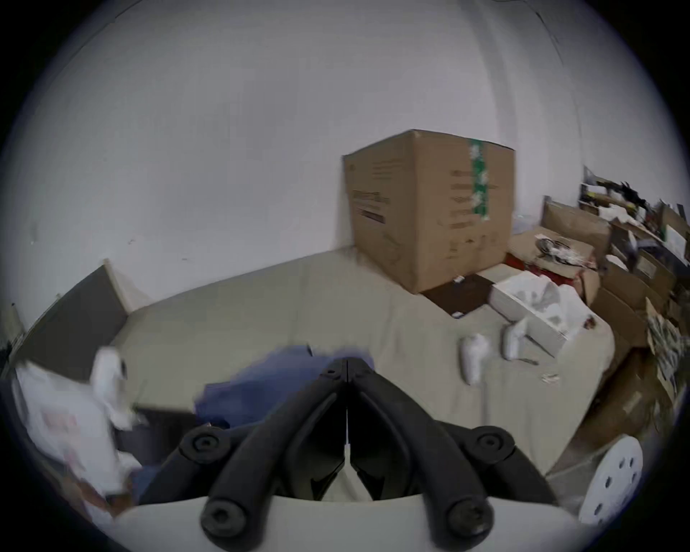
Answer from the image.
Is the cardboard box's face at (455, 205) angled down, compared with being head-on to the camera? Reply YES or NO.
YES
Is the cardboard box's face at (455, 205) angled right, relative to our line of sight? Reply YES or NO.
YES
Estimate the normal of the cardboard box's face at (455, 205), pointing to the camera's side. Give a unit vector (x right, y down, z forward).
[0.28, 0.41, -0.87]
